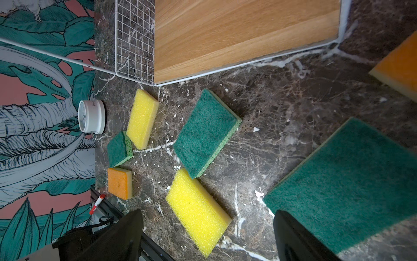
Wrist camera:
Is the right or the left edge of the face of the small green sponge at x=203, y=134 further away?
Left.

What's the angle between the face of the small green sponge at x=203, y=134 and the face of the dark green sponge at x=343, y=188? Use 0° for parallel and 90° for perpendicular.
0°.

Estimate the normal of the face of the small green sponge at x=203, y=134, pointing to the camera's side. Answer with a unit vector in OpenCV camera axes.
(-0.59, -0.01, -0.80)

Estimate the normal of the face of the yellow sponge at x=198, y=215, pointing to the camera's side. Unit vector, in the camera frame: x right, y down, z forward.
(-0.60, -0.01, -0.80)

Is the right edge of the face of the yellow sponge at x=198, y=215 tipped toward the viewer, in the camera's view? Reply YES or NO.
YES

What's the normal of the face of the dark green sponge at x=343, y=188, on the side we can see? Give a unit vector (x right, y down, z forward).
(-0.60, 0.00, -0.80)

